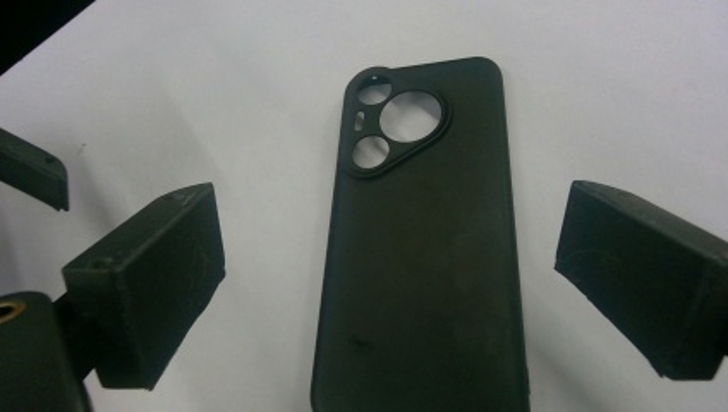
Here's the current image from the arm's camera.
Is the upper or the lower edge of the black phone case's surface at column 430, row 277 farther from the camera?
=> the upper edge
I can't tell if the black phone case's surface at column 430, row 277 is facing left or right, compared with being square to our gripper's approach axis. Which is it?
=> left
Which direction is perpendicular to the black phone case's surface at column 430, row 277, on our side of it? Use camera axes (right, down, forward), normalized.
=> (-0.28, -0.39, -0.88)
